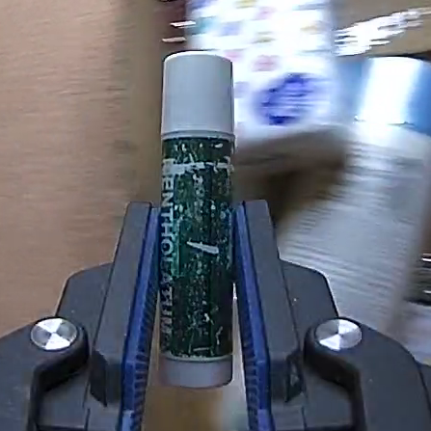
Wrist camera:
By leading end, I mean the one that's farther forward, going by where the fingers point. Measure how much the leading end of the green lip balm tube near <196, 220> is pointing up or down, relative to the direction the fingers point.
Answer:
up by 55 degrees
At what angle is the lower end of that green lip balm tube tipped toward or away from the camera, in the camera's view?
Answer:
toward by 6 degrees
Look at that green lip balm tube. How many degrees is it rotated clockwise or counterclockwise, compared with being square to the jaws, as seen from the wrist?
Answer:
clockwise by 1 degree
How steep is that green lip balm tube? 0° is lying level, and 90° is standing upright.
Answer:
7 degrees
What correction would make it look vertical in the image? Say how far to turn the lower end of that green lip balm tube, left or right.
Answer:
turn it right by 1 degree
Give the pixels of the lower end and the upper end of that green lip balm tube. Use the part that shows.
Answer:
<194, 389> and <197, 51>
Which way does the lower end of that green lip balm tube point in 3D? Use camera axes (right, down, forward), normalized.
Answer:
[0.00, 0.99, -0.11]
